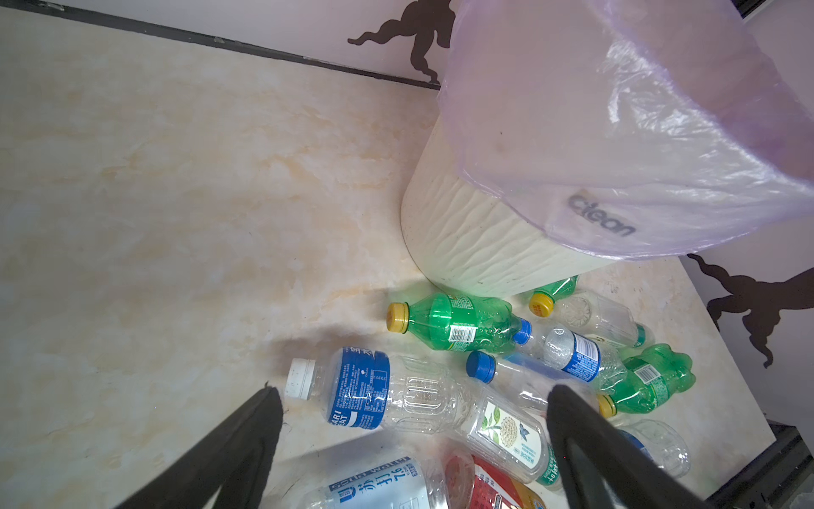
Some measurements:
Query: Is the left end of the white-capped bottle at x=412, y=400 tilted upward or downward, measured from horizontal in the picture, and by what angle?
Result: Up by 16°
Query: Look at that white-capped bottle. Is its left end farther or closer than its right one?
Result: Closer
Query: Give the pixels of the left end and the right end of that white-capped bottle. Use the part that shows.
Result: x=290, y=366 and x=548, y=439
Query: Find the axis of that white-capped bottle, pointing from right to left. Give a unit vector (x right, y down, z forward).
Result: x=-0.93, y=-0.33, z=-0.17
